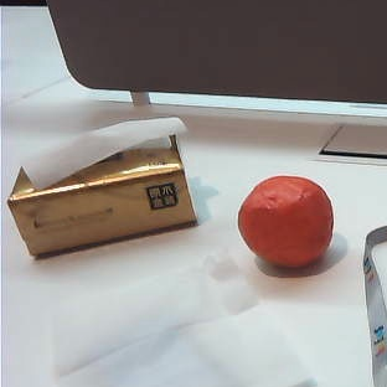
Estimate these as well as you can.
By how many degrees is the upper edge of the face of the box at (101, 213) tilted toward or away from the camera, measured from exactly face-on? toward by 26 degrees
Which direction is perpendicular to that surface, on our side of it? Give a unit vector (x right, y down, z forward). (0.10, 0.41, -0.90)
